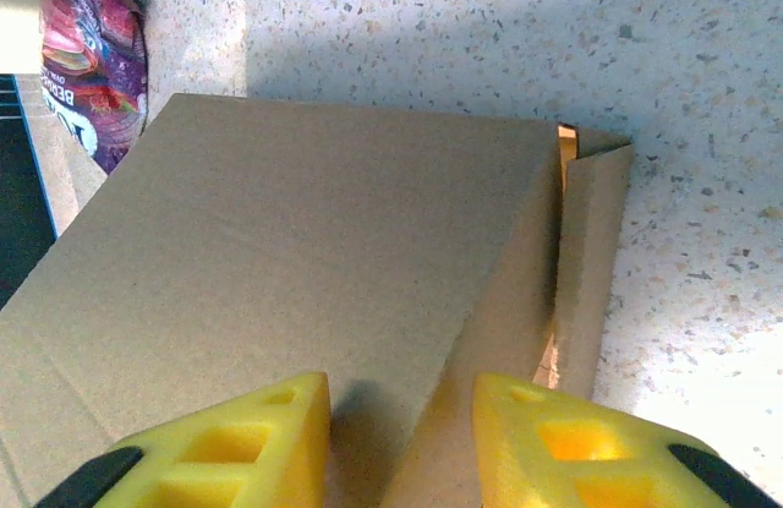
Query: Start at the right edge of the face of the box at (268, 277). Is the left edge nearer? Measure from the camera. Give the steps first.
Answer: Normal (right, down, forward): [-0.48, -0.45, -0.76]
Result: no
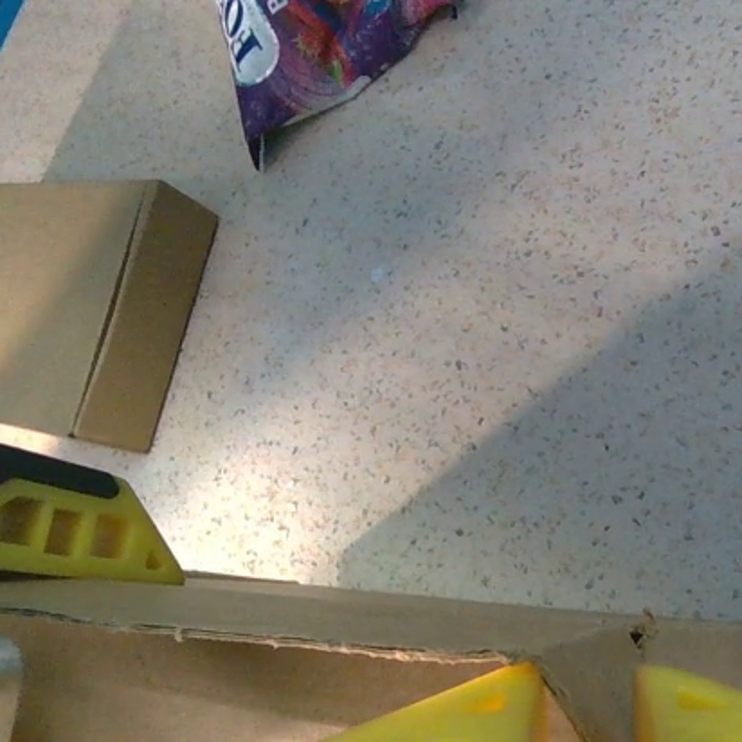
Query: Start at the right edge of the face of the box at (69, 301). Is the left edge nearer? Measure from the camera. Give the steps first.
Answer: Normal (right, down, forward): [-0.62, -0.28, -0.74]
Result: no
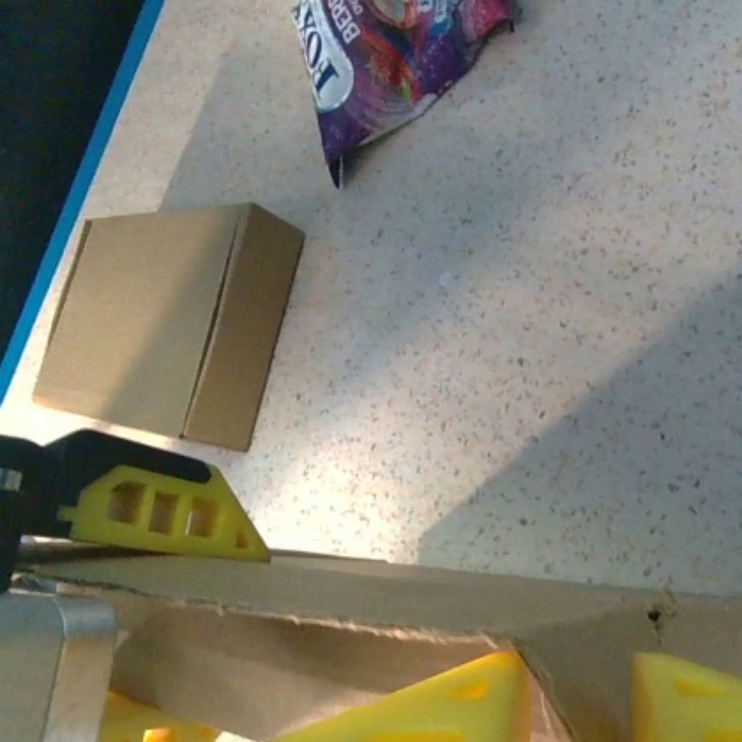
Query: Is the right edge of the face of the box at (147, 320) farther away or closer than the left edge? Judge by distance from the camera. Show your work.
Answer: Normal (right, down, forward): [-0.71, -0.26, -0.66]
Result: closer
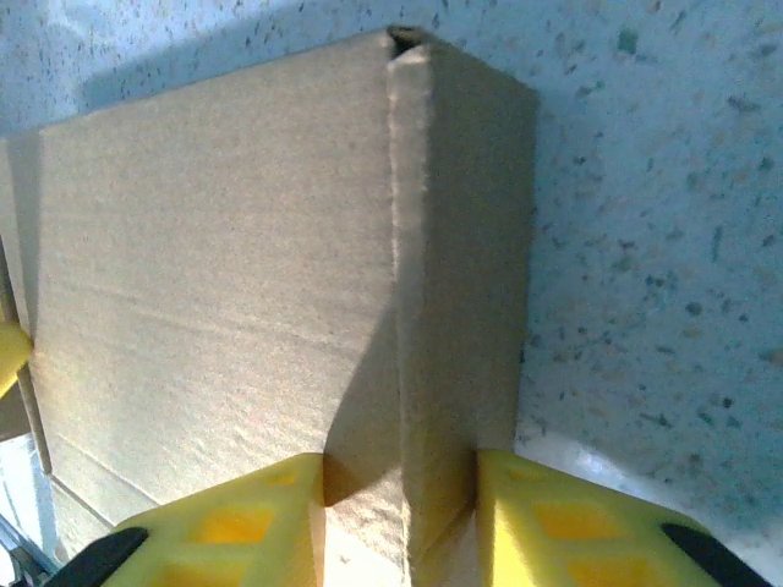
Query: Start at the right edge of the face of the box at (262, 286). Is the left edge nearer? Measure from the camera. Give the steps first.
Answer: Normal (right, down, forward): [-0.60, 0.18, -0.78]
Result: no
